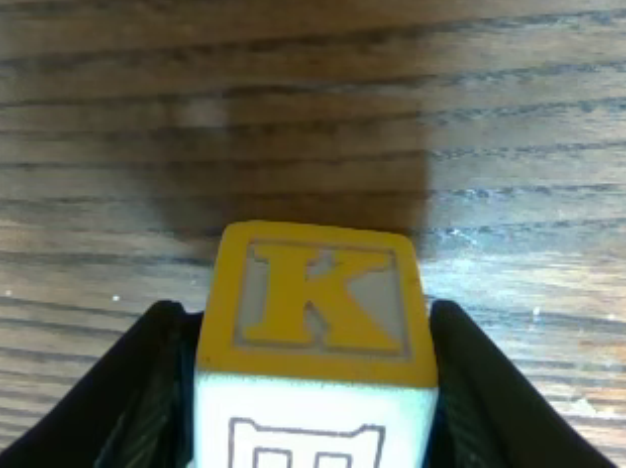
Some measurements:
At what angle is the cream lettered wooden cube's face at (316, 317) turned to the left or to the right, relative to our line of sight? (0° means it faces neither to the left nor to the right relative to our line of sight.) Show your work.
Normal (right, down, forward): [0.07, -0.77, -0.63]
Result: 6 degrees right

